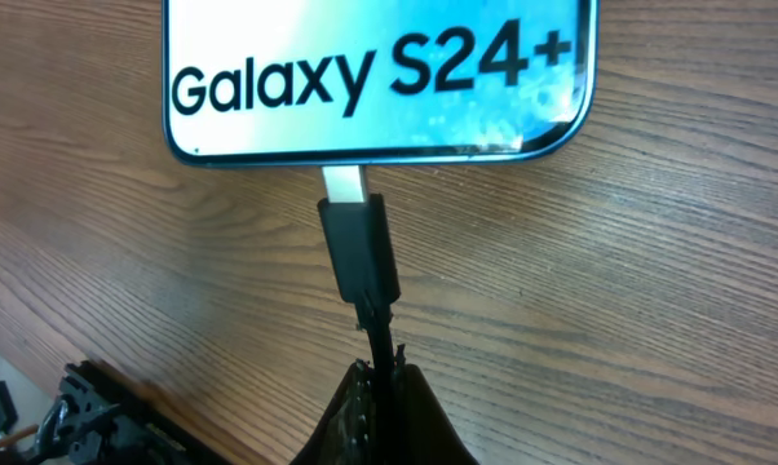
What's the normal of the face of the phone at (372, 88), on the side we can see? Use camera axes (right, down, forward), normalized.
x=-0.34, y=0.12, z=-0.93
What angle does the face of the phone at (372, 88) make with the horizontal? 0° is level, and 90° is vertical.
12 degrees.
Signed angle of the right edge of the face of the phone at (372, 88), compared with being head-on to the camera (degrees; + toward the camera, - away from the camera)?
22
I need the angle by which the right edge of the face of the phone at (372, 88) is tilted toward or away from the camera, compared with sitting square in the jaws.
19 degrees toward.
